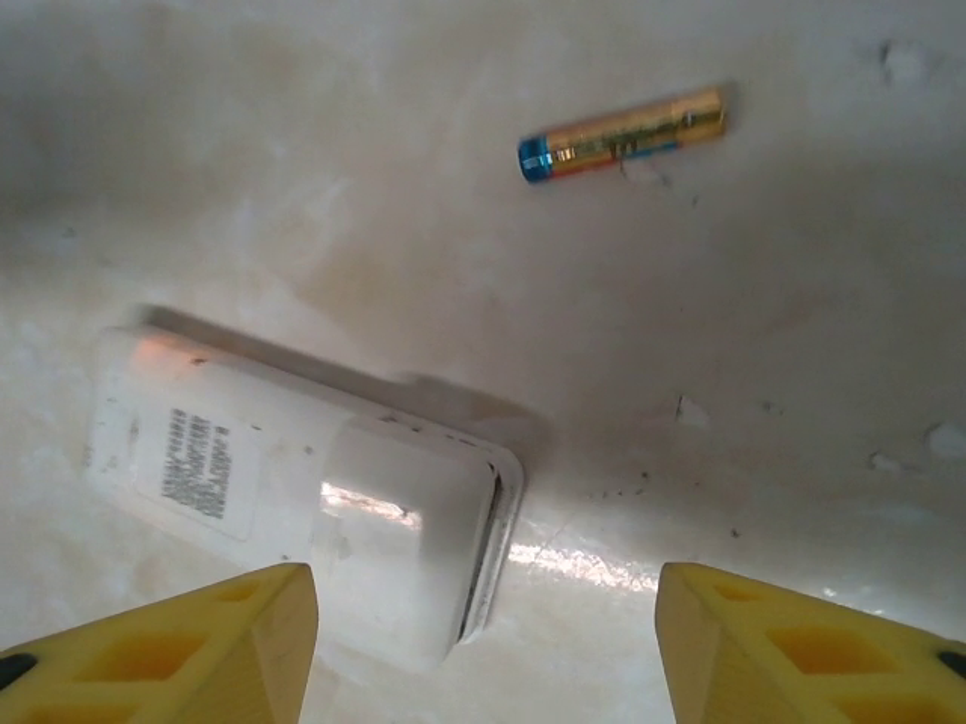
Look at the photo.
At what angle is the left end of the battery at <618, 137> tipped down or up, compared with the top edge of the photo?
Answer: 15° down
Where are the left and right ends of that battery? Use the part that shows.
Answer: <519, 163> and <725, 109>
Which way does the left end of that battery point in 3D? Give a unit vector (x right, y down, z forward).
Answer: [-0.94, 0.15, 0.31]
